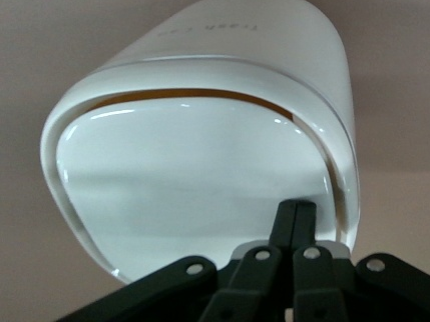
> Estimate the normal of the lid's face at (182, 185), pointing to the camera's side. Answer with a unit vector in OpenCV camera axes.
[-0.29, 0.62, -0.73]
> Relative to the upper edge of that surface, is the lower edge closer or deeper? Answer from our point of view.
Deeper.
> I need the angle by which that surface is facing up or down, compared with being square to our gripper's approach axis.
20 degrees down.
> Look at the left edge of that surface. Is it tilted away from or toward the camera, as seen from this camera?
Away.
